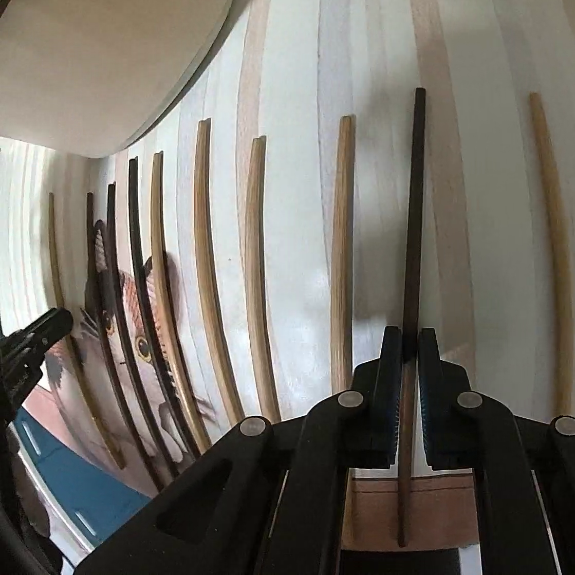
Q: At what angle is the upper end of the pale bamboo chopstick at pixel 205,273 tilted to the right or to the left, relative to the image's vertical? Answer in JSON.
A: {"direction": "left", "degrees": 6}
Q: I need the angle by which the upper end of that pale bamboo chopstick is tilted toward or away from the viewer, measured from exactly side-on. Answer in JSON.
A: {"direction": "toward", "degrees": 5}
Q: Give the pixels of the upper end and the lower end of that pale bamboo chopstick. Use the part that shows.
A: 205,119 and 238,425
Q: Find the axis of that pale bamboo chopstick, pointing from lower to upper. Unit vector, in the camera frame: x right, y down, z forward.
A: [-0.10, -0.98, -0.14]
